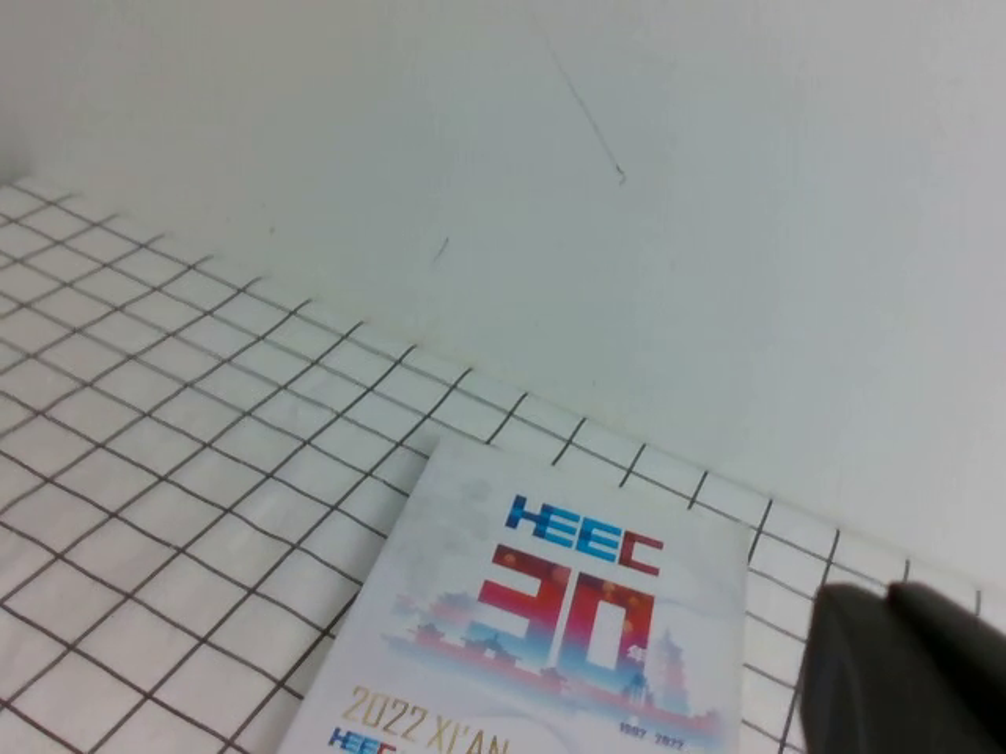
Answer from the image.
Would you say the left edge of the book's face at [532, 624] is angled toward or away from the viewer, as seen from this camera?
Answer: toward the viewer
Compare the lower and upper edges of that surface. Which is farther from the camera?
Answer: the upper edge
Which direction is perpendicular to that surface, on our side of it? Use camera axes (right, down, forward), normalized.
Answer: x=0.20, y=-0.81, z=-0.56
